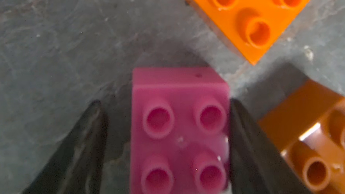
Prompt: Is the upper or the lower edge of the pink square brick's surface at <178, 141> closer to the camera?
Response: the upper edge

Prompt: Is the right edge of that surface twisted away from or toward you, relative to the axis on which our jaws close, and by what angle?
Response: 6 degrees away from me

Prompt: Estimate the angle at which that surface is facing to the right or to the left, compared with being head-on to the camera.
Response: 10 degrees to the right

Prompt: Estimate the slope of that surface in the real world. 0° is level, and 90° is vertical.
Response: 2 degrees

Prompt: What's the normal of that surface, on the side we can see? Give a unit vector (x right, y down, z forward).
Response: x=0.13, y=0.36, z=-0.92

